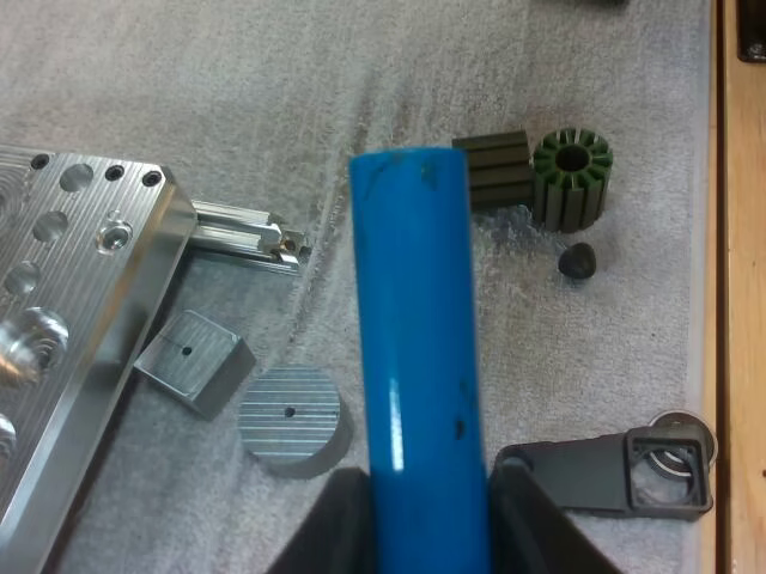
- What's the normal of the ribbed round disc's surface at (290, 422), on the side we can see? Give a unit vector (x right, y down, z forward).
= x=-0.15, y=-0.47, z=-0.87
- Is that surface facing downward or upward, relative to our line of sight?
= up
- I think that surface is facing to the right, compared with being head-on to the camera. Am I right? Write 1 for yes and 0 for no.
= 0
